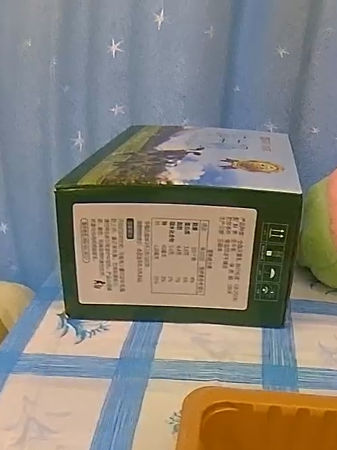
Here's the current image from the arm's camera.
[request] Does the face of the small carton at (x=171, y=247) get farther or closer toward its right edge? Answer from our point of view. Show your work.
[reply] Normal (right, down, forward): x=-0.15, y=0.33, z=-0.93
Result: closer
